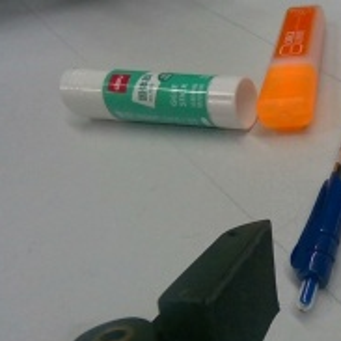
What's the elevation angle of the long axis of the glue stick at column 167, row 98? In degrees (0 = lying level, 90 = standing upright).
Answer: 1 degree
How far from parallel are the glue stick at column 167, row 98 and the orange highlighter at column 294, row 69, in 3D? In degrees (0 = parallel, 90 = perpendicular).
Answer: 80 degrees
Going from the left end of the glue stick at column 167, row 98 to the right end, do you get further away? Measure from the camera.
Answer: no
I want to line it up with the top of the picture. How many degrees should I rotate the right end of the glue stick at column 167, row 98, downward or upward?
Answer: turn it 3 degrees upward
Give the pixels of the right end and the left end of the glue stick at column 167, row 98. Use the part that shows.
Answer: column 256, row 103 and column 60, row 92
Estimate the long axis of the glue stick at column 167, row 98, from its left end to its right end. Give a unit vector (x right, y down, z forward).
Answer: [0.82, 0.05, -0.57]
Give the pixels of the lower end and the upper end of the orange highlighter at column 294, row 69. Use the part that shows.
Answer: column 283, row 132 and column 306, row 2
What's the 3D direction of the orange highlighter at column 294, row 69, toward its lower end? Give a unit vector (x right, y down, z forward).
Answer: [-0.28, 0.72, -0.64]
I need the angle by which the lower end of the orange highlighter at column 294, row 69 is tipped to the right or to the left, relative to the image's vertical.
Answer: 10 degrees to the left
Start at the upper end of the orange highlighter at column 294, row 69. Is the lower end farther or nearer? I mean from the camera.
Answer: nearer
